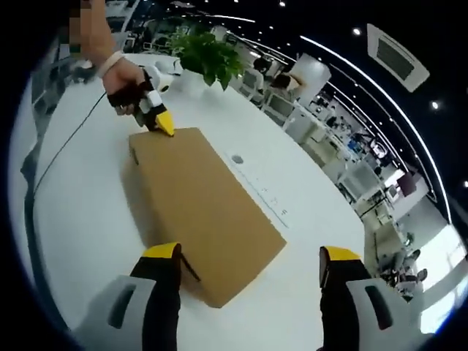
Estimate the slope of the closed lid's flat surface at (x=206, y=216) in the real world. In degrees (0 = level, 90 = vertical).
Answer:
1 degree
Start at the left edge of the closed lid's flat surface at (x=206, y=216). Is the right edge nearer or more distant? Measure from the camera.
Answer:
more distant
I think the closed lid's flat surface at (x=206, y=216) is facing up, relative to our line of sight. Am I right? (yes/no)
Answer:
yes
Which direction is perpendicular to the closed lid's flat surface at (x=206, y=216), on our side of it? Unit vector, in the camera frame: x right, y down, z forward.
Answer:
(0.42, -0.64, -0.64)
